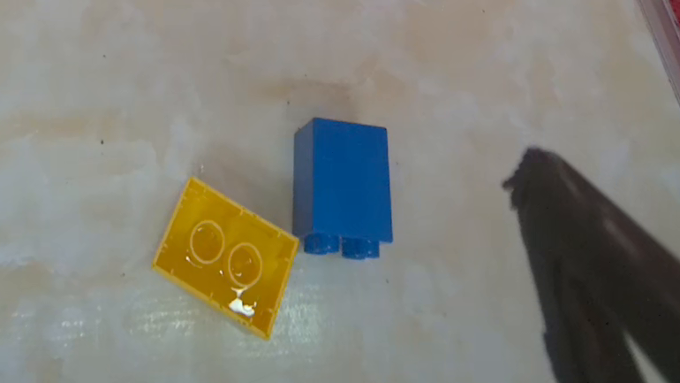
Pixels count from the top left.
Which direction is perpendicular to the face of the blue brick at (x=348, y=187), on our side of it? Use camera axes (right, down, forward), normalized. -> (0.31, -0.12, -0.94)
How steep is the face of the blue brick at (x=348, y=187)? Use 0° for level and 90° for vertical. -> 1 degree
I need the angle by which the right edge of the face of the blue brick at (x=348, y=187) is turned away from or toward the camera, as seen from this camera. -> away by 19 degrees
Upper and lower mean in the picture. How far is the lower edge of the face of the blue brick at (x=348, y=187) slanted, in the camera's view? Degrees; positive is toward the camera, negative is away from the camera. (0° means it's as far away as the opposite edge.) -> 8
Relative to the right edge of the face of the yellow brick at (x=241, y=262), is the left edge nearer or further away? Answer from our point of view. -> nearer
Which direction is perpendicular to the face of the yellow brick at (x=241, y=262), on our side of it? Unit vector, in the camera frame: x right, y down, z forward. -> (0.30, -0.13, -0.95)
